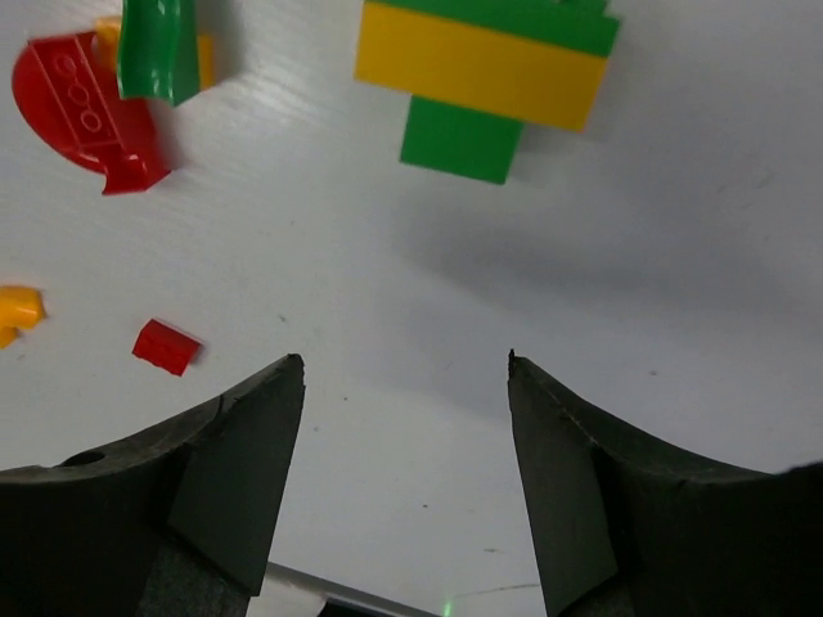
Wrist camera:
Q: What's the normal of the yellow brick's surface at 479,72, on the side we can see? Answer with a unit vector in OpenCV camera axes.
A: (-0.08, 0.54, -0.84)
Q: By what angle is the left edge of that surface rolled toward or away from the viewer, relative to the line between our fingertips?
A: Away from the viewer by 3°.
